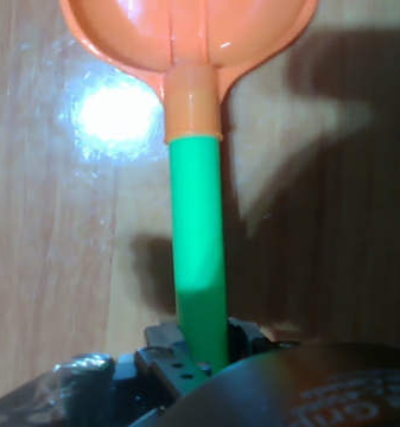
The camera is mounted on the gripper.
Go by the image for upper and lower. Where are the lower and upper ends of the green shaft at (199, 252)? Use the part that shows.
(208, 372) and (191, 136)
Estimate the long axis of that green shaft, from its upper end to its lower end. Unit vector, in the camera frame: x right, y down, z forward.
x=0.07, y=0.99, z=-0.15
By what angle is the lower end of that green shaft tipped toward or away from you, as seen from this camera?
5° toward me.
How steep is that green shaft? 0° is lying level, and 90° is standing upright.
20°.
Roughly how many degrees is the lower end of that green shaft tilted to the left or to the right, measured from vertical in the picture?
4° to the right.
